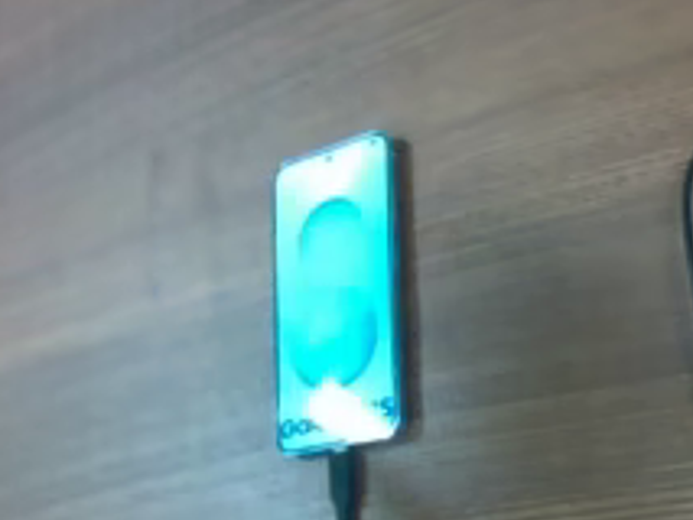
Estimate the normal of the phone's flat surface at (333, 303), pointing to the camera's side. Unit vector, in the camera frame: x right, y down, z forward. (-0.60, -0.33, -0.73)
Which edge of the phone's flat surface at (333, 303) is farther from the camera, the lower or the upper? Upper
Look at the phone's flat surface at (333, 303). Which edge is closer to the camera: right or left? Right
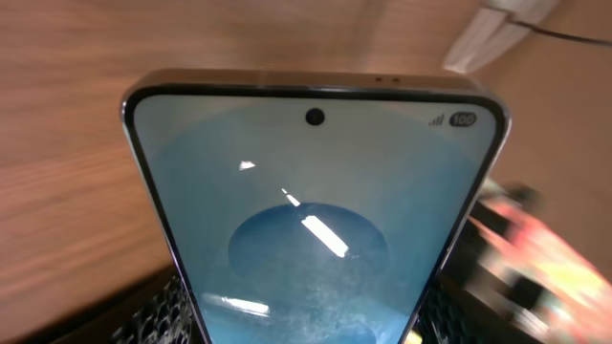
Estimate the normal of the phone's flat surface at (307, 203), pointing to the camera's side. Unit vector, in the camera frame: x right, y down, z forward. (-0.02, 0.56, -0.83)
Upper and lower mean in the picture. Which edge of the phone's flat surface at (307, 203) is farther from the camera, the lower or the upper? Lower
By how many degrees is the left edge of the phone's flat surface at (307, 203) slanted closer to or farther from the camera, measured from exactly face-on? 1 deg farther
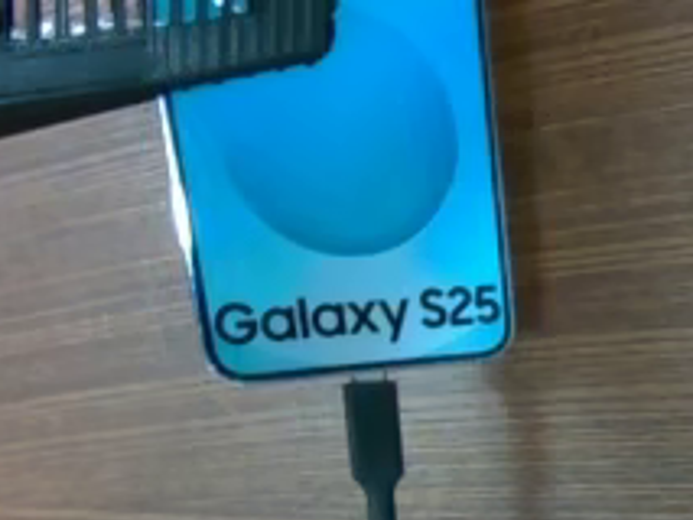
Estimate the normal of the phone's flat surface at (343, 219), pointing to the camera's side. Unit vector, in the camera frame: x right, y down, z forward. (0.05, -0.08, -1.00)
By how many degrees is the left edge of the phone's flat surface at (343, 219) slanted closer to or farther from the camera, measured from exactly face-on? 3 deg closer
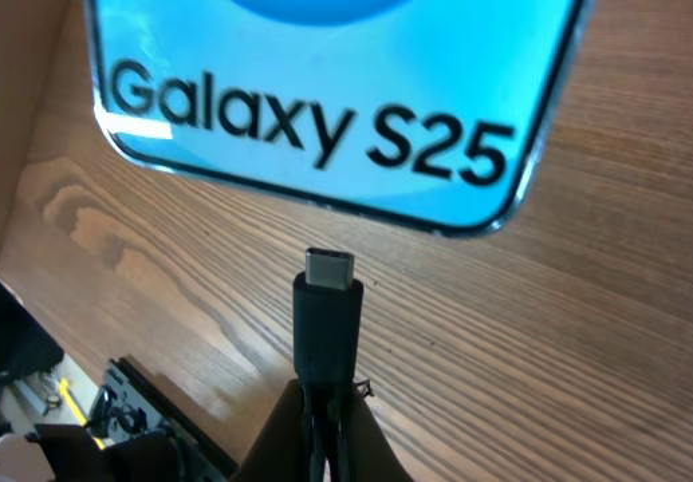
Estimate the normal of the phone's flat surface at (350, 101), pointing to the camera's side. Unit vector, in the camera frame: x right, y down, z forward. (-0.24, 0.33, -0.91)
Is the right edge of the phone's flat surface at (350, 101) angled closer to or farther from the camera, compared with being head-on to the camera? Closer
